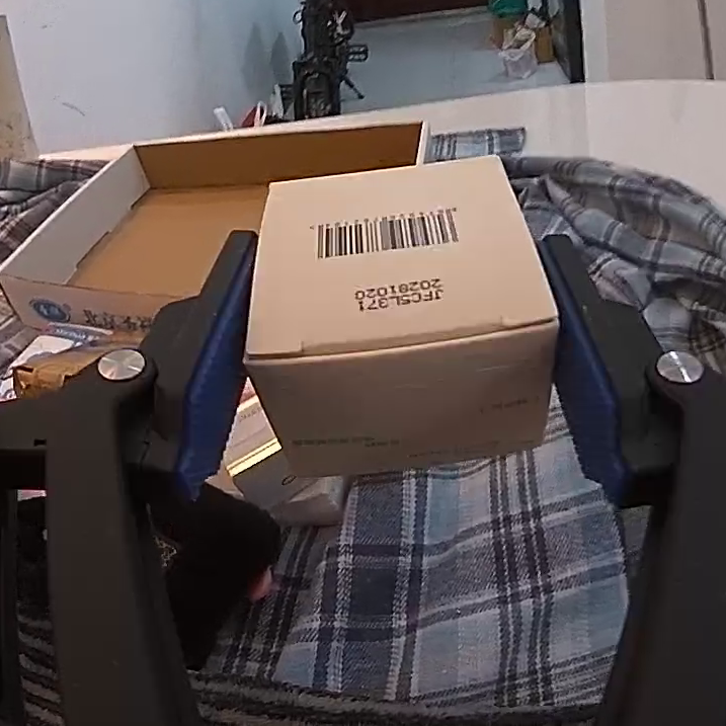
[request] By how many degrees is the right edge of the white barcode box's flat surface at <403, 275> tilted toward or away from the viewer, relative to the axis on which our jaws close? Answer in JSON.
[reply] {"direction": "toward", "degrees": 5}
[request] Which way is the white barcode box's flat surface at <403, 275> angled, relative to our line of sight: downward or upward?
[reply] Up
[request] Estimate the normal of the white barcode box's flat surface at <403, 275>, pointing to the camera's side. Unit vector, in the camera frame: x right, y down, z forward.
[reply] x=-0.11, y=-0.55, z=-0.83
